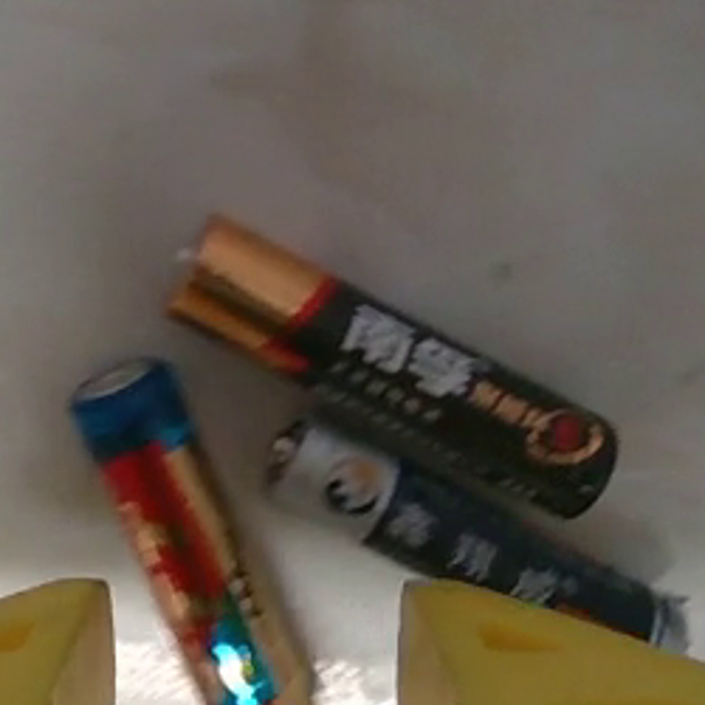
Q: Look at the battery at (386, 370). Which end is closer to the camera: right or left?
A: left
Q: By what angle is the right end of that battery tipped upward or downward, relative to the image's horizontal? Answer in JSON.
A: {"direction": "down", "degrees": 28}
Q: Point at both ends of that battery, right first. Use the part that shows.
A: (604, 487) and (182, 259)
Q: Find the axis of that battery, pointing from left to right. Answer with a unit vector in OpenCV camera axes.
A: [0.86, 0.46, 0.22]
